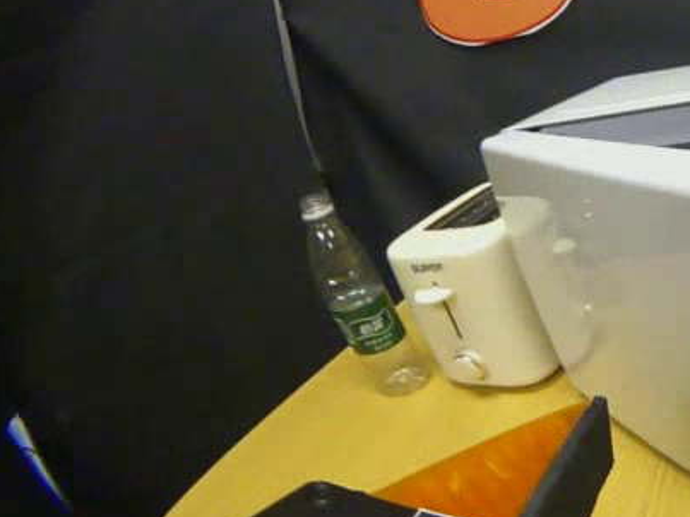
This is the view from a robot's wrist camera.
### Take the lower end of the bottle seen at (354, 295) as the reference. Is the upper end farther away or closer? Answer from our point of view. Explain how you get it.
Ends: upper (311, 193); lower (411, 393)
Axis, lower to upper (right, down, forward): [-0.37, -0.90, -0.24]
Result: closer

